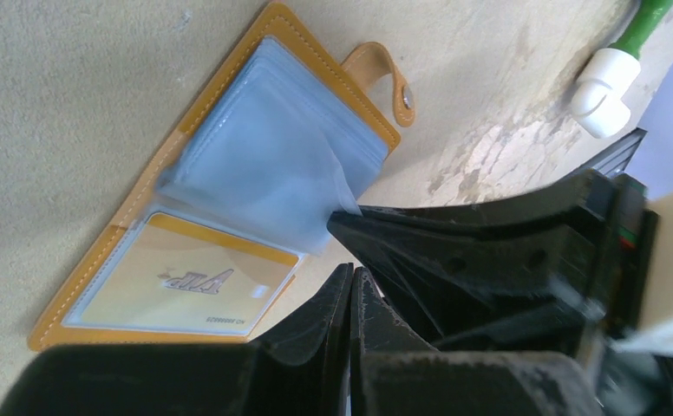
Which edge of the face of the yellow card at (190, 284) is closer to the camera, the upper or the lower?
The upper edge
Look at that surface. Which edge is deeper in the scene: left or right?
The right edge
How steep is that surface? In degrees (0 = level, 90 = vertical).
2°
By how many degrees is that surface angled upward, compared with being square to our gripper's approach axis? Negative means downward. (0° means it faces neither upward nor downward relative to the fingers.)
5
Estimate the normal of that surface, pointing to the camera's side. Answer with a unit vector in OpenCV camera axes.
[0.53, 0.55, -0.65]
